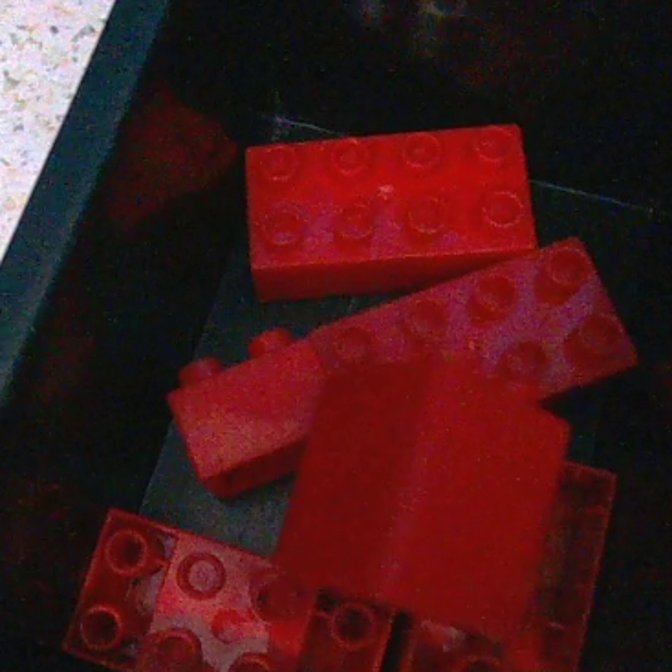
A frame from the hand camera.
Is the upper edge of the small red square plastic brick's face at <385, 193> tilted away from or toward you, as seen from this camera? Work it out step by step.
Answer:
Normal (right, down, forward): (0.03, -0.27, -0.96)
Result: away
